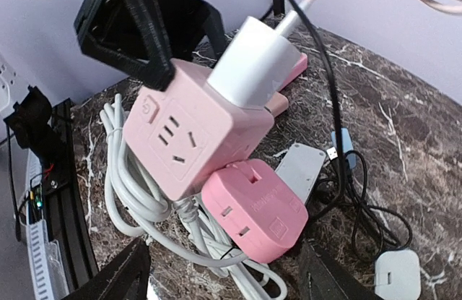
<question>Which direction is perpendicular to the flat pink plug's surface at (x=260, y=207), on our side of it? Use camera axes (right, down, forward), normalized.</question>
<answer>[0.55, -0.69, -0.47]</answer>
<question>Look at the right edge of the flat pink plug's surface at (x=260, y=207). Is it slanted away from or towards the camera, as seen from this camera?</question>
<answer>away</answer>
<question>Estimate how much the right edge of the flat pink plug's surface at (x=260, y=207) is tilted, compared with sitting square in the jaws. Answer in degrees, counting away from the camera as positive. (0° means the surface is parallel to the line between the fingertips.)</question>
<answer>33</answer>
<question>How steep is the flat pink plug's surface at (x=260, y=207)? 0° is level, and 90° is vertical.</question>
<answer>43°</answer>
